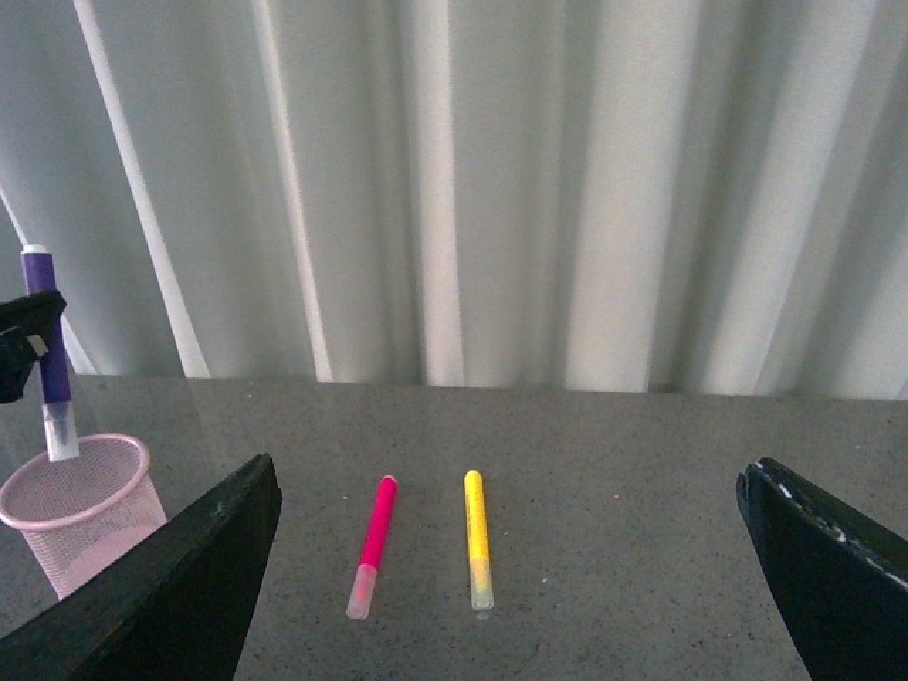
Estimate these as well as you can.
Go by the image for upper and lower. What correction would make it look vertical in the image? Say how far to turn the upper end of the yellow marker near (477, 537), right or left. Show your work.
Ends: upper (472, 470); lower (483, 609)
Result: turn it right by 4 deg
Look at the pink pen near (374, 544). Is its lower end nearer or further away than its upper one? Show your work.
Ends: lower (355, 618); upper (391, 476)
Axis, upper to lower (right, down, forward): x=-0.09, y=0.51, z=-0.85
Result: nearer
